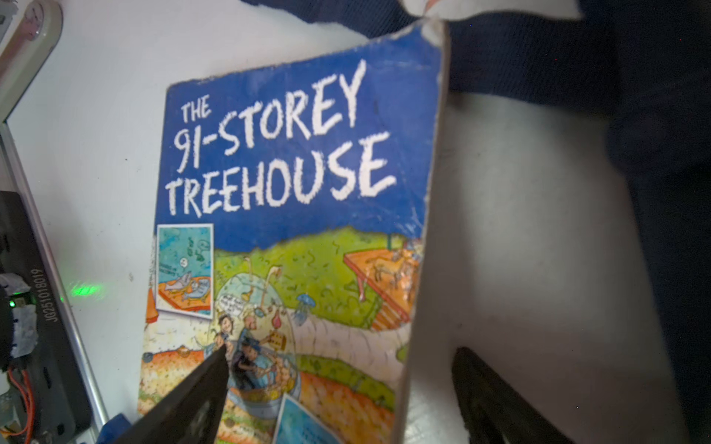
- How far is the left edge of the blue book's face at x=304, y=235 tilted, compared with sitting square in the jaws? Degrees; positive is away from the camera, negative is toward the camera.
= 24
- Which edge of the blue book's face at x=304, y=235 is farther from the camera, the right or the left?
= left
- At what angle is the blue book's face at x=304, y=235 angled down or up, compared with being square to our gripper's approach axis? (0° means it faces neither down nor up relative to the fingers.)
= up by 29 degrees
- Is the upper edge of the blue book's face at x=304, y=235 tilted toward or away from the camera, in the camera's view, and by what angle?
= 0 degrees
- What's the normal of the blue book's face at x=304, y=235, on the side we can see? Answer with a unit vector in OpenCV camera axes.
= (-0.38, -0.04, -0.92)
